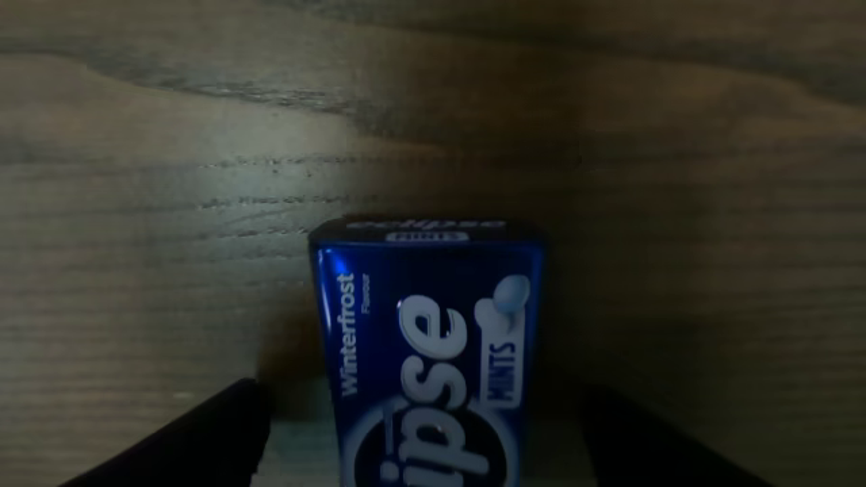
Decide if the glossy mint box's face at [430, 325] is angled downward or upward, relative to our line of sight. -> downward
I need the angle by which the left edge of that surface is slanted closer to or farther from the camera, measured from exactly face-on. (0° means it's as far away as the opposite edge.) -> farther from the camera by 1°
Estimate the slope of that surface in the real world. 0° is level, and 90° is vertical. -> 3°
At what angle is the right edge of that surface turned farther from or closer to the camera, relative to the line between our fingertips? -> closer to the camera by 1°
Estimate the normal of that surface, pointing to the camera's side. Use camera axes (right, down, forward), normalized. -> (-0.02, 0.16, -0.99)
